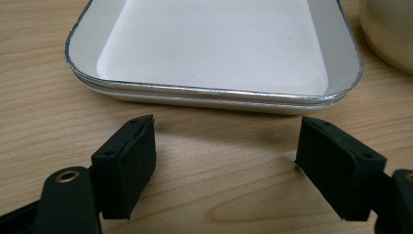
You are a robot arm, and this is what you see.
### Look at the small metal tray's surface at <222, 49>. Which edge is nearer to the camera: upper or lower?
Lower.

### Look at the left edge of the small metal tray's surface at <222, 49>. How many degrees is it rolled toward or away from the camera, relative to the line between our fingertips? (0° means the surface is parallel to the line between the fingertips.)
2° toward.

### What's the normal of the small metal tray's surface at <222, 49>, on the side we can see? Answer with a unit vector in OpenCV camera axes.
(0.03, -0.48, -0.88)

